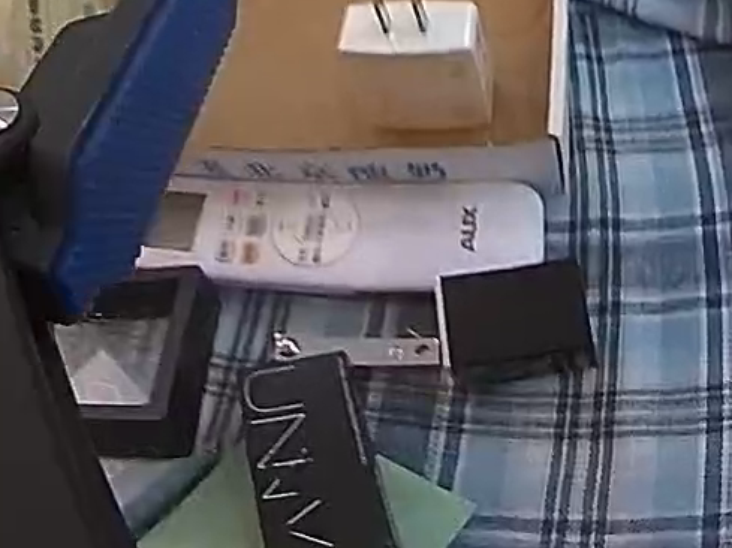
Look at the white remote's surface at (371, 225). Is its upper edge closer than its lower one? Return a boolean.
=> False
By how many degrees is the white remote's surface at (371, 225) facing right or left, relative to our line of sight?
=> Left by 15 deg.
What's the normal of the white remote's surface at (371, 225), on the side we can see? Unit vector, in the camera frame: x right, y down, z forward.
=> (-0.24, -0.39, -0.89)
